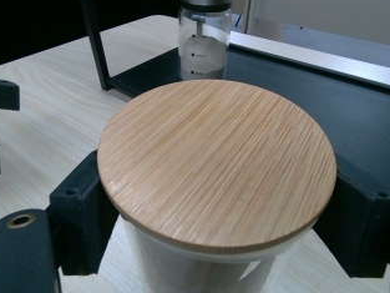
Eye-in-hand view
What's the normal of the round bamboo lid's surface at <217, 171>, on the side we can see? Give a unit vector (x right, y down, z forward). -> x=0.04, y=-0.70, z=-0.71
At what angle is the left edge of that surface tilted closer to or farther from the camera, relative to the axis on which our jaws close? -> closer to the camera by 1 degree
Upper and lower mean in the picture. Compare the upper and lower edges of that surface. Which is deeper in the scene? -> the upper edge
